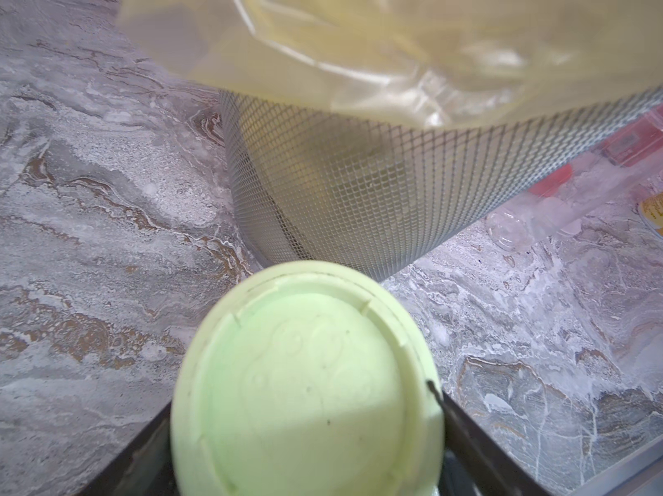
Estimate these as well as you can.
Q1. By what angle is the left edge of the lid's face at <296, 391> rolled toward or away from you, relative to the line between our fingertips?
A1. toward me by 1°

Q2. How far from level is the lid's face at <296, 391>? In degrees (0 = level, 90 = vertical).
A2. 12°

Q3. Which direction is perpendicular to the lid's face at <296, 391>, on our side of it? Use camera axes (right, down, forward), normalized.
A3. x=0.09, y=-0.48, z=-0.87

